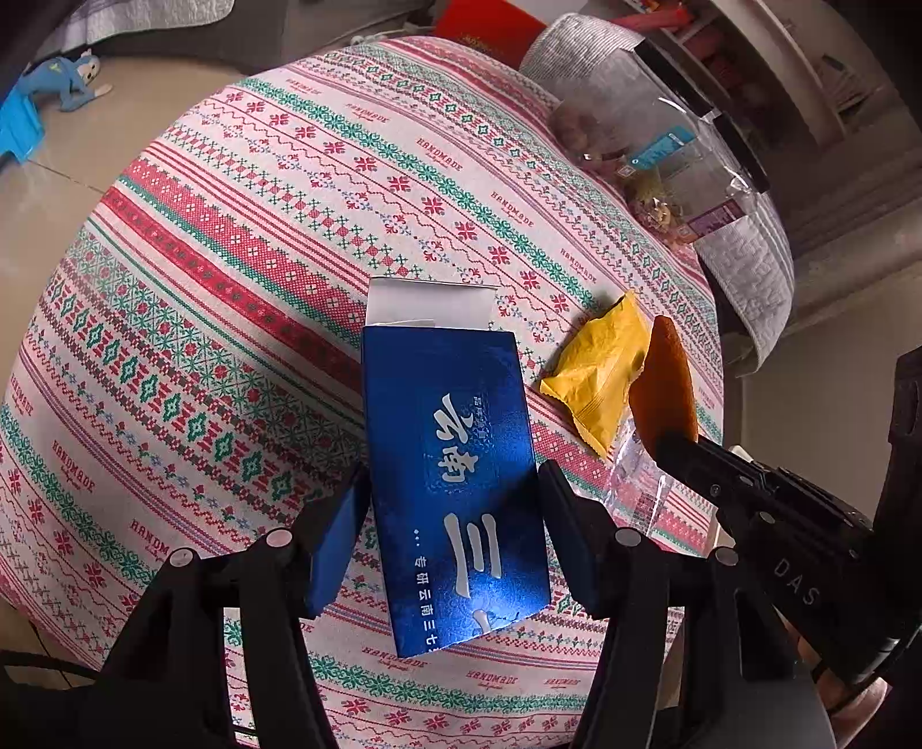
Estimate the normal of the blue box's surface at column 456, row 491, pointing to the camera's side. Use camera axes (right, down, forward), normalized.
[0.34, -0.30, -0.89]
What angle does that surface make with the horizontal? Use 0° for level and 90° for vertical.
7°
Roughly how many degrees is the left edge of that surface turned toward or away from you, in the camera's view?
Toward by 19°
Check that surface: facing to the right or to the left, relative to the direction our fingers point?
Right
